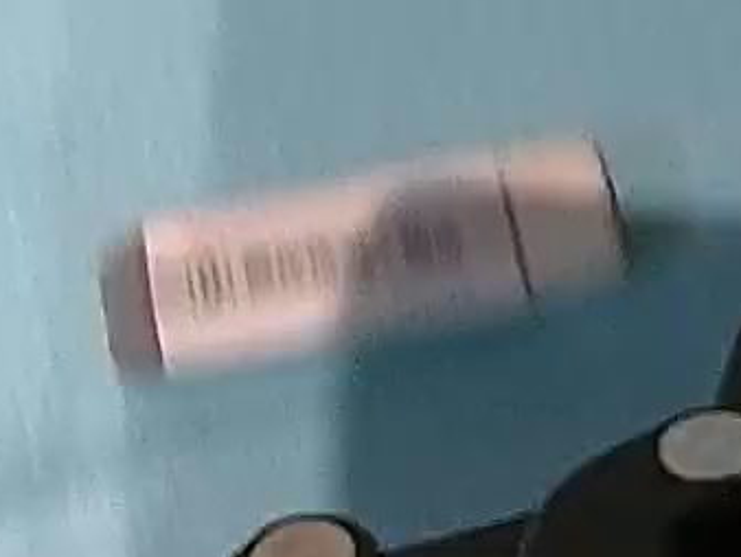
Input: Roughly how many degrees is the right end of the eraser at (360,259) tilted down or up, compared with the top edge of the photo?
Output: Up by 12 degrees
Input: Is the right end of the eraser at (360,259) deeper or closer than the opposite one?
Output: Closer
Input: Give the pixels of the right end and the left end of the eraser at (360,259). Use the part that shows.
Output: (618,201) and (103,309)
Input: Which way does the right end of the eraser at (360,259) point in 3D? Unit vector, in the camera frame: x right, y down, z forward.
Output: (0.95, -0.22, -0.22)
